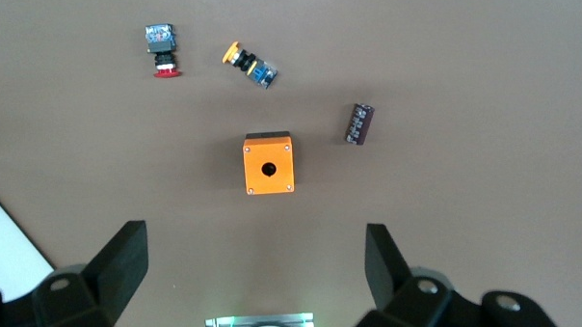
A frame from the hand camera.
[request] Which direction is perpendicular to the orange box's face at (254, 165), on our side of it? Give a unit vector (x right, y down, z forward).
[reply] [0.04, 0.33, -0.94]
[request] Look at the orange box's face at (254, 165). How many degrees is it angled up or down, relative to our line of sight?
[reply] down by 20 deg
